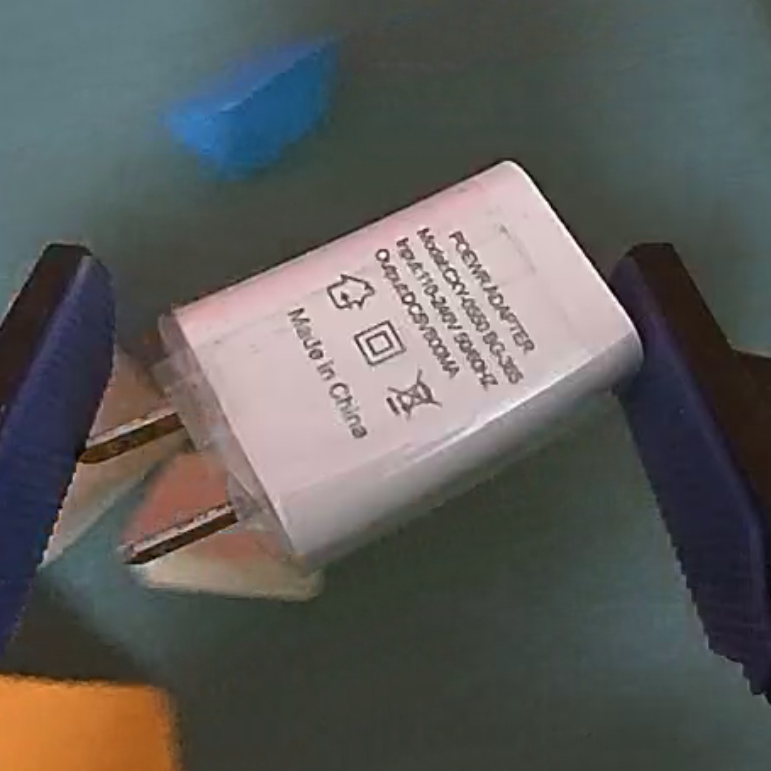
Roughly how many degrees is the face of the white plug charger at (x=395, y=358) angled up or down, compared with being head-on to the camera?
up by 19°
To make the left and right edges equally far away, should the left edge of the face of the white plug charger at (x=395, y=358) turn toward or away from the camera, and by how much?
turn it away from the camera by 1°
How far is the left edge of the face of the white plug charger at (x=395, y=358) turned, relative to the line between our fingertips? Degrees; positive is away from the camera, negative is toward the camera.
1
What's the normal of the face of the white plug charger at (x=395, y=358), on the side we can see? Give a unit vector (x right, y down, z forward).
[0.01, -0.31, -0.95]
